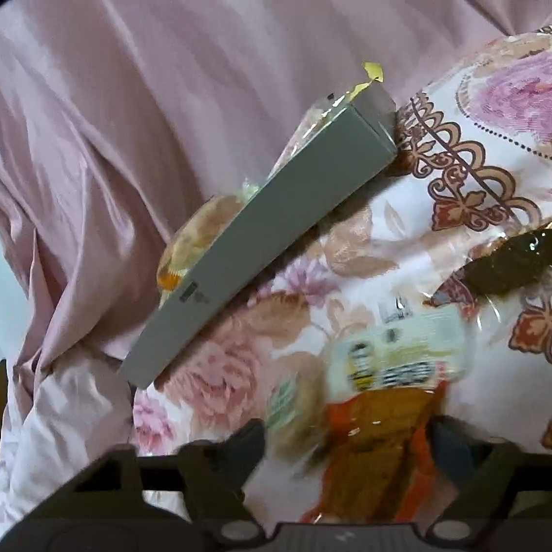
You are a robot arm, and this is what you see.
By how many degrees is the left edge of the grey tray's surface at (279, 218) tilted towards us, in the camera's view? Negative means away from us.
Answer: -8
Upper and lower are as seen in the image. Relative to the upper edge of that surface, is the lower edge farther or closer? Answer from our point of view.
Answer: Farther.
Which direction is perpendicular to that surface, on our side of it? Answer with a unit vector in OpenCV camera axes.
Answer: x=-0.11, y=0.65, z=-0.75
